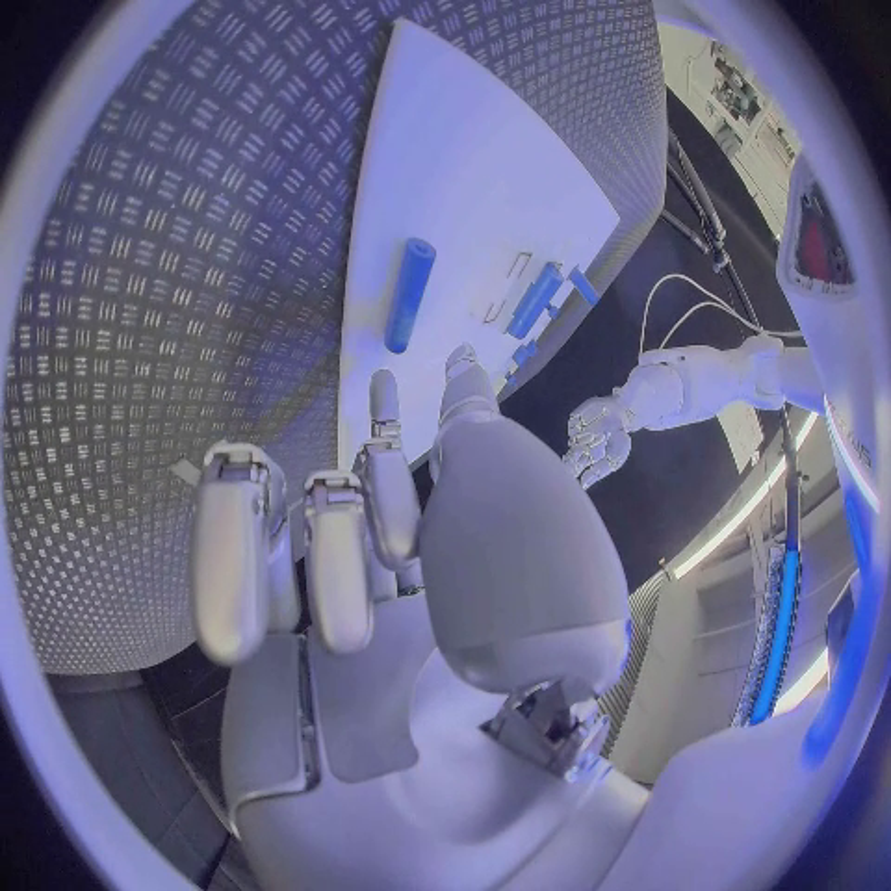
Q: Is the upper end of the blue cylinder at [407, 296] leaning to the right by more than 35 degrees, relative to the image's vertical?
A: no
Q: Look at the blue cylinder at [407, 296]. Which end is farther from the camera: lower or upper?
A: lower
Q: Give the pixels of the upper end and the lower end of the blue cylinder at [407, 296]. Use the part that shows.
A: [421, 240] and [394, 352]
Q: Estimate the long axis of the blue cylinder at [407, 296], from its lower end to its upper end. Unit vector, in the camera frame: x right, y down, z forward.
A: (0.35, -0.49, -0.80)
